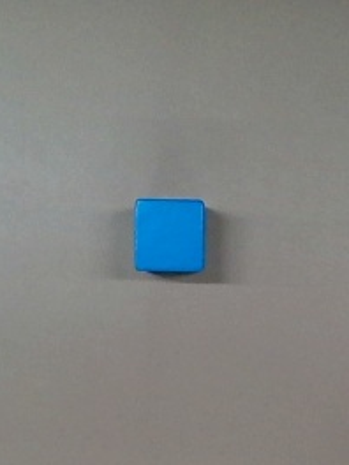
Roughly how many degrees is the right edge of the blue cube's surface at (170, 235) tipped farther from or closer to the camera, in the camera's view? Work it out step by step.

Normal (right, down, forward): x=-0.09, y=-0.06, z=-0.99
Result: Closer by 5 degrees.

